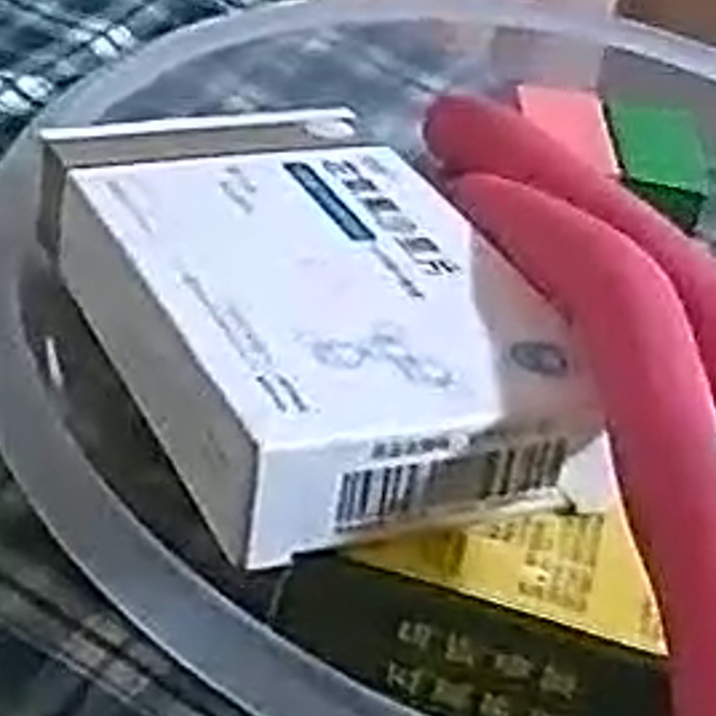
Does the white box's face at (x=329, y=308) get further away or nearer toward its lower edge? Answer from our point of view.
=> nearer
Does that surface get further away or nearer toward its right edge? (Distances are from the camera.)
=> further away
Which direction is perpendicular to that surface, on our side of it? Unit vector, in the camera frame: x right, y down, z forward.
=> [0.15, -0.85, -0.51]
